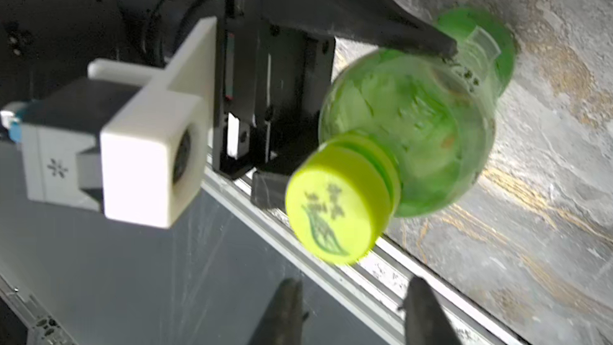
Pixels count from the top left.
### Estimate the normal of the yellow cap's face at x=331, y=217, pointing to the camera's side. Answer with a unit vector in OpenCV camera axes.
x=-0.49, y=0.35, z=-0.80

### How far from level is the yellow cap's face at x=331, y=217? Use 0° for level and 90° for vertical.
3 degrees

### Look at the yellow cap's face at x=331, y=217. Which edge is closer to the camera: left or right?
right

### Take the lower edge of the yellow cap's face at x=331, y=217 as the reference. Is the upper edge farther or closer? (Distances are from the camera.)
closer

